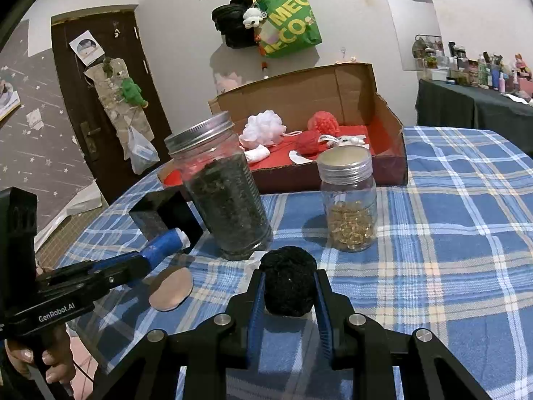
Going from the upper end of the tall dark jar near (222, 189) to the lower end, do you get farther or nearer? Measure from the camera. Farther
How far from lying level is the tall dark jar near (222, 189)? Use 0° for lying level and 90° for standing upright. 88 degrees
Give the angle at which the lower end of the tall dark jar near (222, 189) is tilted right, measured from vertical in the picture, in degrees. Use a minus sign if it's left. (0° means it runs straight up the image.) 22
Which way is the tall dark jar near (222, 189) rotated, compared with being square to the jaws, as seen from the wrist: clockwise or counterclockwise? Counterclockwise
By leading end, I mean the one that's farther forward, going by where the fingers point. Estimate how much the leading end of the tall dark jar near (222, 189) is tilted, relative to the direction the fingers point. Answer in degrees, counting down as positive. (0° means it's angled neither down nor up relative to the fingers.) 69
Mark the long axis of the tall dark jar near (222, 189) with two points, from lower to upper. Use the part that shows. (251, 256) and (196, 121)
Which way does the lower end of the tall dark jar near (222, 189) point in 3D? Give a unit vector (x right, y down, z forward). x=0.27, y=0.84, z=0.48
